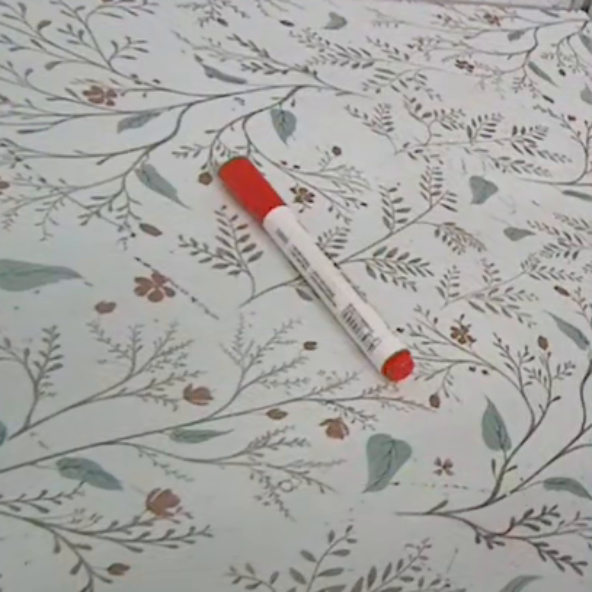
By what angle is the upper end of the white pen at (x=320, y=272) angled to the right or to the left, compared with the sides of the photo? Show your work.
Ends: upper (x=227, y=159); lower (x=407, y=378)
Result: To the left by 39°.
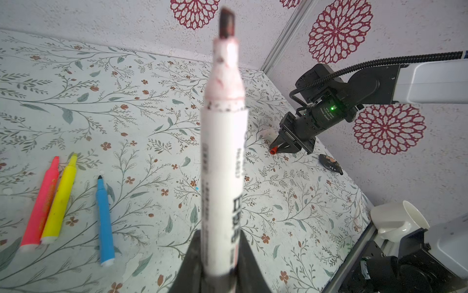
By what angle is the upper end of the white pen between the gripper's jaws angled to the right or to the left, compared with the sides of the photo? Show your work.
Ends: upper (x=226, y=8); lower (x=218, y=277)
Result: To the right by 2°.
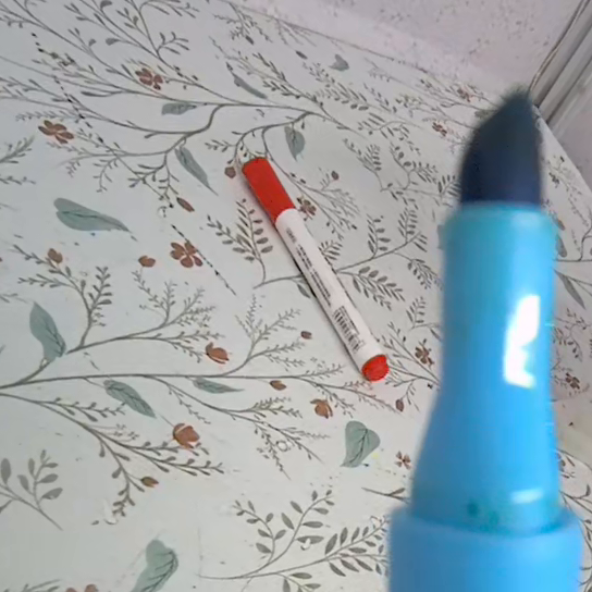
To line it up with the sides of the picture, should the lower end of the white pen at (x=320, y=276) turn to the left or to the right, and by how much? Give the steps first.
Ends: lower (x=381, y=380); upper (x=251, y=159)
Result: Turn it to the left by 31°.
